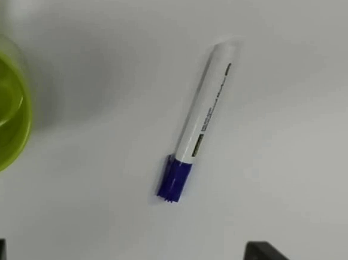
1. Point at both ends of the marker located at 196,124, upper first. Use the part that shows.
229,39 and 166,200
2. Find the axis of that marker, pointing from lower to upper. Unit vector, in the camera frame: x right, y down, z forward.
[0.32, -0.93, -0.18]
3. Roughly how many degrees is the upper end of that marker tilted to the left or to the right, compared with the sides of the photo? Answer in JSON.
{"direction": "right", "degrees": 21}
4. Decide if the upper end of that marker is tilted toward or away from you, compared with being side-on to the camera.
Toward
